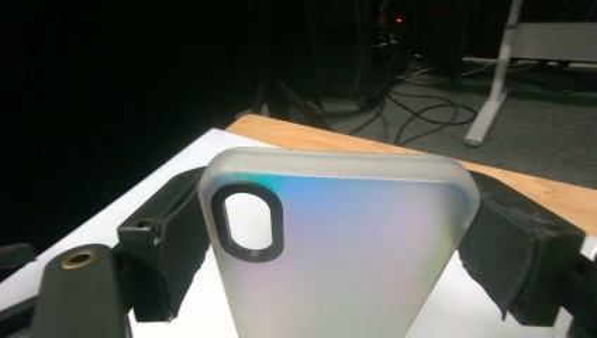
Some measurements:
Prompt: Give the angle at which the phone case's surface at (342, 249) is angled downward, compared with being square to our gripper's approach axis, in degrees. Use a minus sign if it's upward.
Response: 15

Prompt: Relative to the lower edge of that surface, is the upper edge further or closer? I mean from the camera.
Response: Closer.

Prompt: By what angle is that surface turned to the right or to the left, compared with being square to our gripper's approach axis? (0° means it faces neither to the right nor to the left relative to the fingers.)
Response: 3° left.

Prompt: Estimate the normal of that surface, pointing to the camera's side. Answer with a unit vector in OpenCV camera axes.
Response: (-0.04, 0.55, -0.83)

